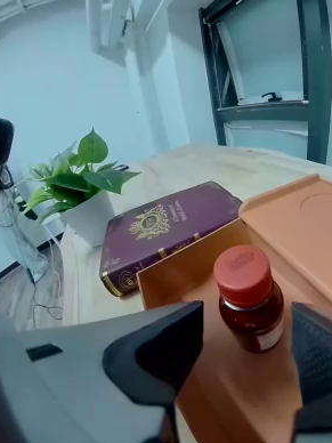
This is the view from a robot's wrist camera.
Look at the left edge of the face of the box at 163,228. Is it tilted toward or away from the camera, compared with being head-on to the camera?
away
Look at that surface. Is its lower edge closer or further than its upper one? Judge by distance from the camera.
closer
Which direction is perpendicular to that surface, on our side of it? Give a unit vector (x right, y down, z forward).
x=-0.34, y=-0.80, z=-0.49
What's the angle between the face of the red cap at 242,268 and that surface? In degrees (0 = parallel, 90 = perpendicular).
4°
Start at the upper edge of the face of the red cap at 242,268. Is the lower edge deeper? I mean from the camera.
no
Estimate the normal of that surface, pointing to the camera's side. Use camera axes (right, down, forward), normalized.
x=-0.37, y=-0.76, z=-0.54
